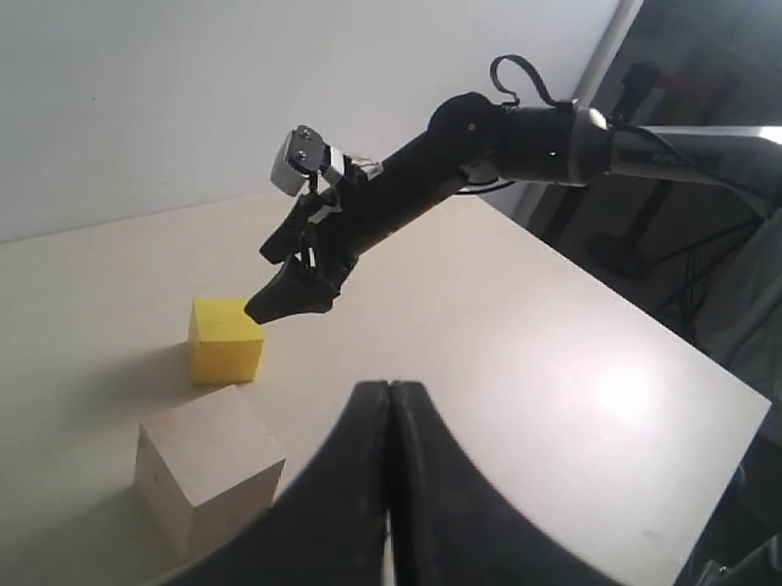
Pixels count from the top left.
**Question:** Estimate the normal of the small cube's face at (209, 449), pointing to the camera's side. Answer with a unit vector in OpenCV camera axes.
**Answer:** (0.30, -0.75, -0.59)

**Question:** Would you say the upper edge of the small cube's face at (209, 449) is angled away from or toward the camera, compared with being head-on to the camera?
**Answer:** Away.

